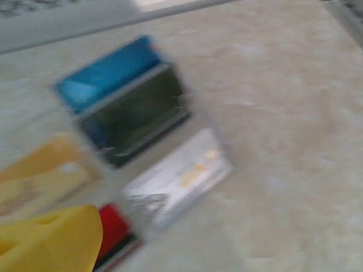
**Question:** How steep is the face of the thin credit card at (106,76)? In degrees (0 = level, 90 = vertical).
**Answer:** 40 degrees

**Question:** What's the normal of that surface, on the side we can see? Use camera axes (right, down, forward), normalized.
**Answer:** [0.17, -0.01, -0.98]

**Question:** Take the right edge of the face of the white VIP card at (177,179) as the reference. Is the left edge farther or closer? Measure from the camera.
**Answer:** Closer

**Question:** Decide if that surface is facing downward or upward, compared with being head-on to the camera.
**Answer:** Downward

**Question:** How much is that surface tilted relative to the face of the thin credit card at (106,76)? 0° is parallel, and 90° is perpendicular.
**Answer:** 19 degrees

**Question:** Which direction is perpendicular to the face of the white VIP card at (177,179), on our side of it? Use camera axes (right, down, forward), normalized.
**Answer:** [0.36, 0.25, -0.90]

